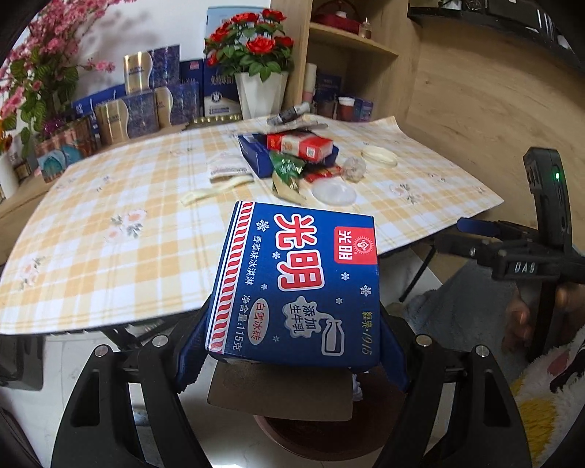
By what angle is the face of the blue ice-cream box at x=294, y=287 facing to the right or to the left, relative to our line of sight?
3 degrees right.
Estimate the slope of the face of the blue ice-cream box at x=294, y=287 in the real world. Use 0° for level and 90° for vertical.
14 degrees.
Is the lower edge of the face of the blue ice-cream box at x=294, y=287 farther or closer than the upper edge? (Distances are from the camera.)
Closer.
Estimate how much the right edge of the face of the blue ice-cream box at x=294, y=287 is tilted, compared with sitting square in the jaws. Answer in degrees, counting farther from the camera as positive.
1
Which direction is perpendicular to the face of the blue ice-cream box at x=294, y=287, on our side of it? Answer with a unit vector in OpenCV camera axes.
[0.04, -0.58, -0.81]
